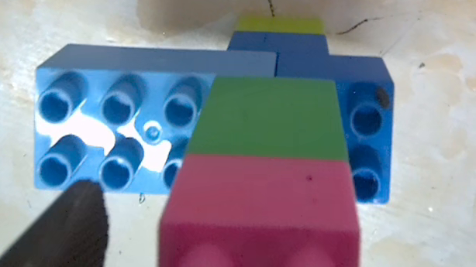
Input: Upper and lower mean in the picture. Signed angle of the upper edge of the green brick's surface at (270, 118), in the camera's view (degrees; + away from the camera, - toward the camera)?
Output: 65
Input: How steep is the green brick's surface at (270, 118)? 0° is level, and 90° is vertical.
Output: 89 degrees
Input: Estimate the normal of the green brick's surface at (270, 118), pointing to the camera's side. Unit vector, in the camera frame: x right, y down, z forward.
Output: x=0.03, y=-0.89, z=-0.45
